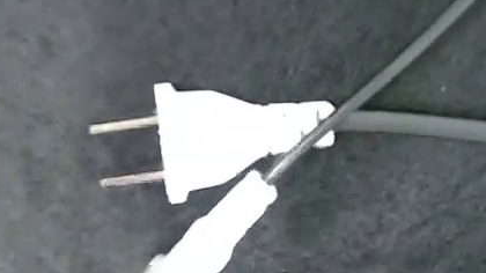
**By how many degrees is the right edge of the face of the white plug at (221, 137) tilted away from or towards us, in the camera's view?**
2° away.

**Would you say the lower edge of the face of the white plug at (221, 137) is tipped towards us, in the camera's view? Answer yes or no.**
No.

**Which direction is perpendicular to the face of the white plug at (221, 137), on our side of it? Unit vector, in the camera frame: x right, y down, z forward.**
(0.07, 0.31, -0.95)

